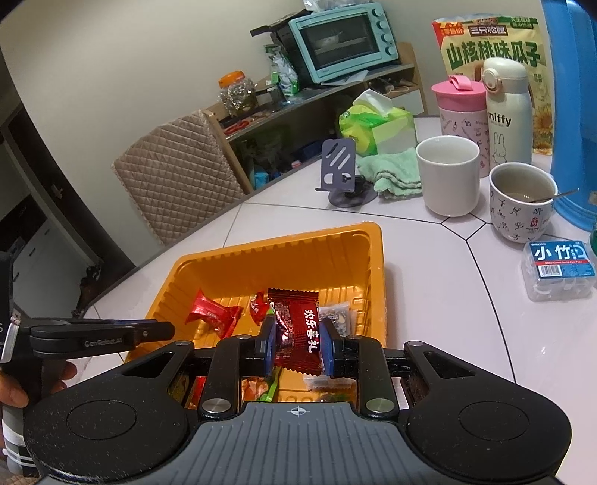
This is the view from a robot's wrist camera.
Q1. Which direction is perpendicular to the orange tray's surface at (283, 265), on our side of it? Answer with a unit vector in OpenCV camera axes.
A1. x=-0.25, y=0.48, z=-0.84

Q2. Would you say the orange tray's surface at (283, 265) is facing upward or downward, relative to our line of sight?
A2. Down.

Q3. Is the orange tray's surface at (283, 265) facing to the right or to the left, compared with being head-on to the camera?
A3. Left.

